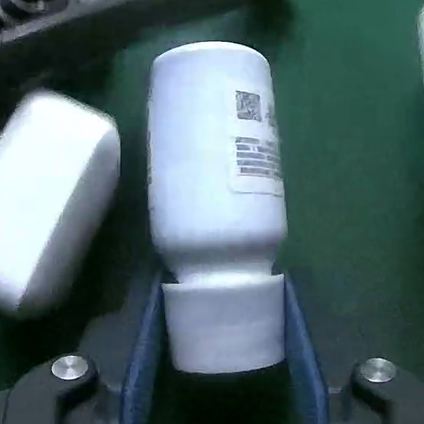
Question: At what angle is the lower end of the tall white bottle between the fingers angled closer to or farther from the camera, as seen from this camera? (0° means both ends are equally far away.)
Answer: Closer by 7°

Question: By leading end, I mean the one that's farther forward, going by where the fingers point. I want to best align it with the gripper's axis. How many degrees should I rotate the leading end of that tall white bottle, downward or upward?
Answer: Turn it down by 62°

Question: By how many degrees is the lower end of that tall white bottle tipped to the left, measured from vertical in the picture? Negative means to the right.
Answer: -4

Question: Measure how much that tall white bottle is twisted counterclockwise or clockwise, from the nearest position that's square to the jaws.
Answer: CCW by 5°

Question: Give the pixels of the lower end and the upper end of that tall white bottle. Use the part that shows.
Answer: (230, 376) and (206, 42)

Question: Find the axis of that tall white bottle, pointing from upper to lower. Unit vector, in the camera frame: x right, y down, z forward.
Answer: x=0.07, y=0.99, z=-0.11

